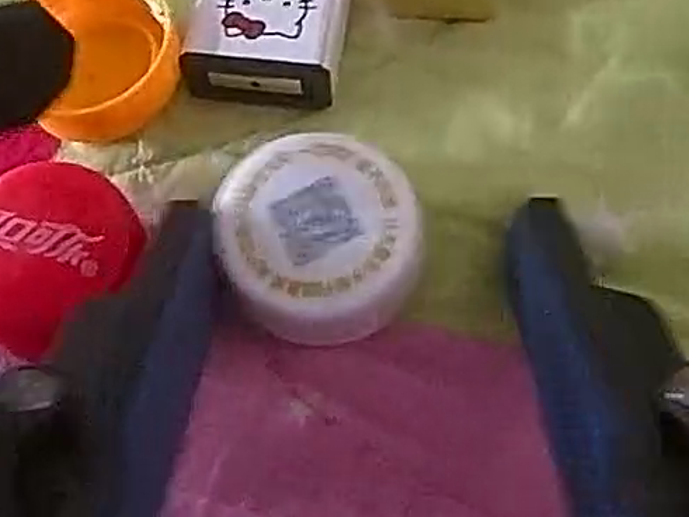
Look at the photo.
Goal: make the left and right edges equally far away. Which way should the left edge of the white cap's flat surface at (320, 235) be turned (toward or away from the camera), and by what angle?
turn it toward the camera by 4°
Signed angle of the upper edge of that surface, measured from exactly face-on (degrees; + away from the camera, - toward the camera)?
19
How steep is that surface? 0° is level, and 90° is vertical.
4°
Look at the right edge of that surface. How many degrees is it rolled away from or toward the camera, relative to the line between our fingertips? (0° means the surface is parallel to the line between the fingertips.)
toward by 1°
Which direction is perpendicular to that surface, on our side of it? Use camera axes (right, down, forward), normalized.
x=-0.04, y=-0.29, z=-0.96
